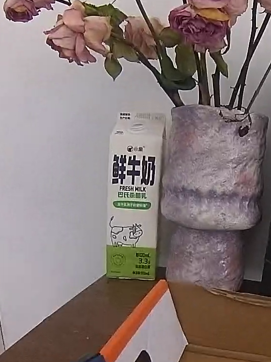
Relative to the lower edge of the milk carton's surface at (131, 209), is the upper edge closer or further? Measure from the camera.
closer
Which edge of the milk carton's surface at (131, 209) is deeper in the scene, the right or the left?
left
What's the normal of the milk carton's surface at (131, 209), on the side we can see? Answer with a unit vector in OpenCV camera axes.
x=-0.15, y=0.09, z=-0.98
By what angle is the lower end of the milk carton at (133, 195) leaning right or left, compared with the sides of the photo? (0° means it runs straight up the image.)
left by 3°
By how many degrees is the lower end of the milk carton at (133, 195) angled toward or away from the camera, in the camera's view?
away by 8°
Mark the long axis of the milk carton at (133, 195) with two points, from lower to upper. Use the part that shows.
(130, 279) and (138, 112)
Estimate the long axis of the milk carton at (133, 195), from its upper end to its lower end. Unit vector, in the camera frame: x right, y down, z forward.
x=-0.04, y=0.99, z=0.09
